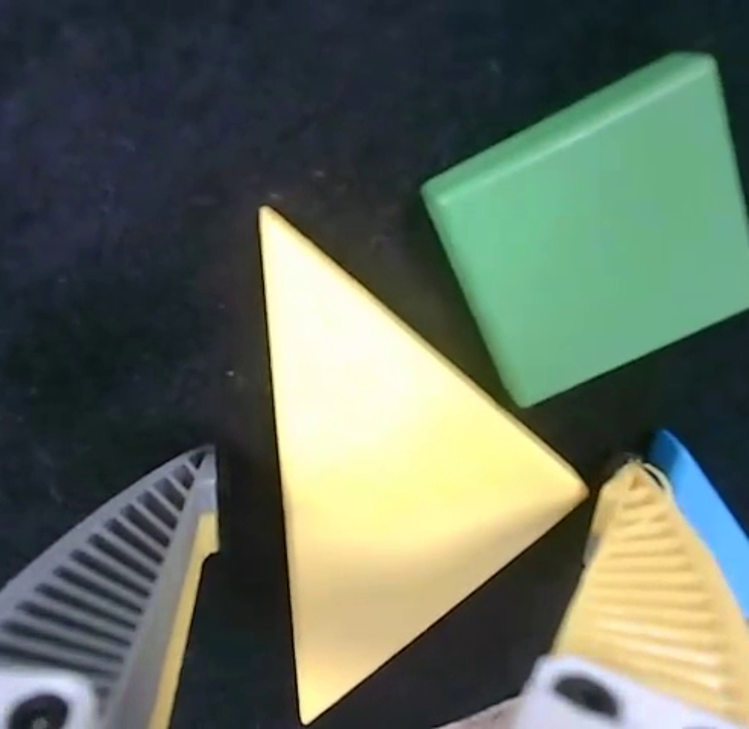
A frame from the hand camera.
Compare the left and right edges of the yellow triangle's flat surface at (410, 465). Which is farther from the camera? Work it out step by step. Normal (right, down, forward): x=0.16, y=0.36, z=-0.92
Result: right
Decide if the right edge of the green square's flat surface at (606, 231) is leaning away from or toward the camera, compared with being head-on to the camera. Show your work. Normal (right, down, forward): x=0.18, y=0.41, z=-0.89
Result: away
